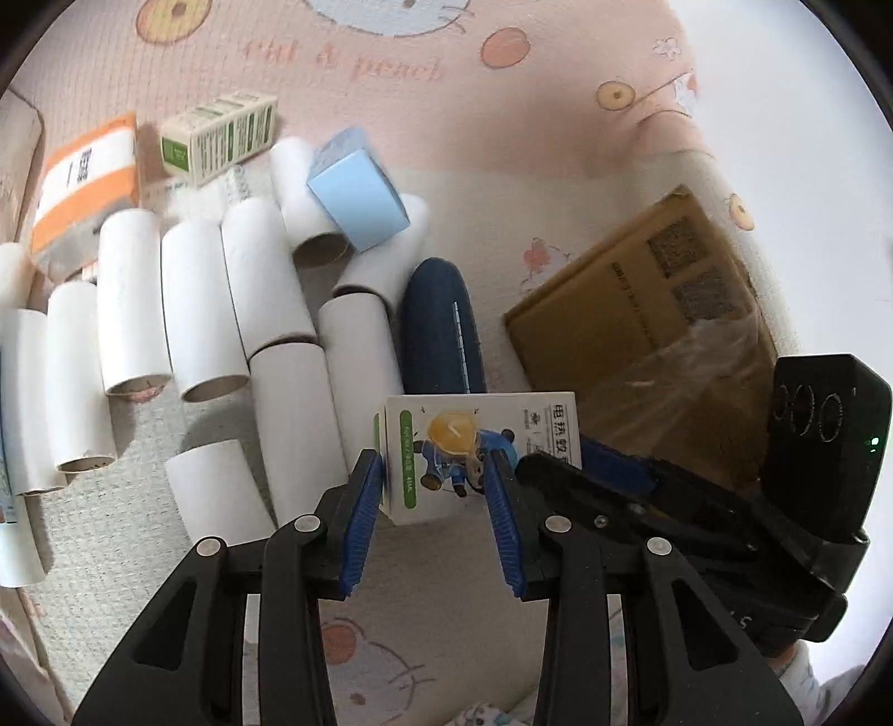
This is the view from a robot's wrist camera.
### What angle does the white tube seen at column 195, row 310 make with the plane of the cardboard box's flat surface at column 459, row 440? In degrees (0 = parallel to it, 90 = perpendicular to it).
6 deg.

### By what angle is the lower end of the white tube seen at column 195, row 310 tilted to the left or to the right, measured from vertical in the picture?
7 deg to the right.

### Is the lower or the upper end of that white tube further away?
The upper end.

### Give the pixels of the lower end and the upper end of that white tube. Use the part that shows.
column 212, row 398 and column 190, row 220

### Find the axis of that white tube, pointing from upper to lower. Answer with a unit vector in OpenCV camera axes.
x=0.37, y=0.92, z=-0.13

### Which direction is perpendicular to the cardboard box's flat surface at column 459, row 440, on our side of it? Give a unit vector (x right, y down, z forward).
x=0.30, y=-0.36, z=-0.88

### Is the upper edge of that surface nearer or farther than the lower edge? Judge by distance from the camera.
Farther.

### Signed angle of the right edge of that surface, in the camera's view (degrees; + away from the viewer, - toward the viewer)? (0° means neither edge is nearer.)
20

